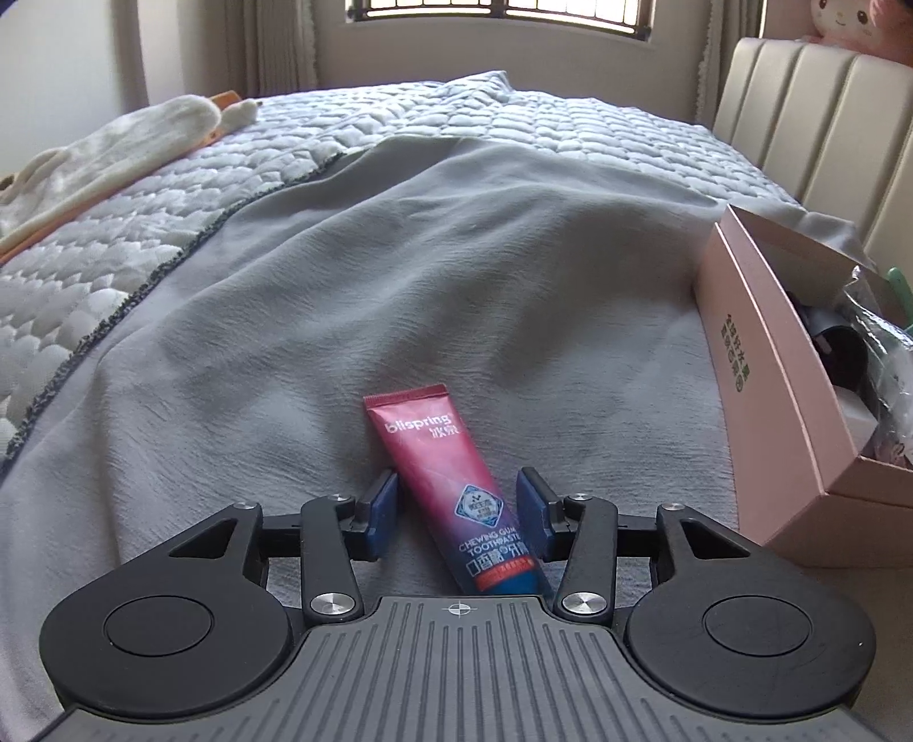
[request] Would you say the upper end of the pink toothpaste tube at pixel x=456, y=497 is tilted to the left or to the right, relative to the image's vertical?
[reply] Left
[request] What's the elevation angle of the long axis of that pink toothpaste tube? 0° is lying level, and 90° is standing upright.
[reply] 0 degrees
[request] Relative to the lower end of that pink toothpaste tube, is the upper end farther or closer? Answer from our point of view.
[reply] Farther
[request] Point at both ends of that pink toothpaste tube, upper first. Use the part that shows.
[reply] x=395, y=380 and x=519, y=610
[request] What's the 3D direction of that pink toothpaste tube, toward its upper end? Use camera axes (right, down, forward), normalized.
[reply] [-0.43, -0.64, 0.64]
